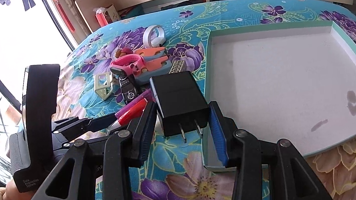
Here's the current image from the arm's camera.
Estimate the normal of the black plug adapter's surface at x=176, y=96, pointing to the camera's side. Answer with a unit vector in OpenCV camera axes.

[-0.04, -0.67, -0.74]

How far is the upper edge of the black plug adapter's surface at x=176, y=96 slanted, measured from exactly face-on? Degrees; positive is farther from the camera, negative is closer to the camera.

43

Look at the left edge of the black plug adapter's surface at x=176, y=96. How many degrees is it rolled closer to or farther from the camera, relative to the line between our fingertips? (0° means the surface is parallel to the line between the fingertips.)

farther from the camera by 2 degrees

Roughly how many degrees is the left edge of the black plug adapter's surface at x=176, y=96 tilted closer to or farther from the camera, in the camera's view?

farther from the camera by 4 degrees

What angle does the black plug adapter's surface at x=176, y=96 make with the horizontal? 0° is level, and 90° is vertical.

16 degrees

